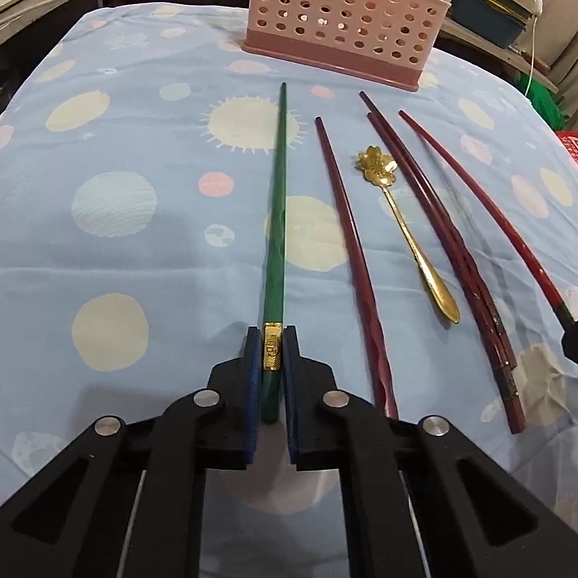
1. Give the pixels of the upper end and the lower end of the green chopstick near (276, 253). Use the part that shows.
(283, 82) and (268, 423)
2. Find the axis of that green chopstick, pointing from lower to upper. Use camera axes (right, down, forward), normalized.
[0.02, -0.88, 0.47]
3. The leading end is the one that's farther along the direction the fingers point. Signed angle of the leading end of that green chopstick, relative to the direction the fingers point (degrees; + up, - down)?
40
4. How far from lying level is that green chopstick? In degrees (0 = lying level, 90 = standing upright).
1°
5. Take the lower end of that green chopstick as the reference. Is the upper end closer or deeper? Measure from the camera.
deeper
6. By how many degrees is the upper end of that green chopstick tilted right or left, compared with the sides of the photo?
3° right
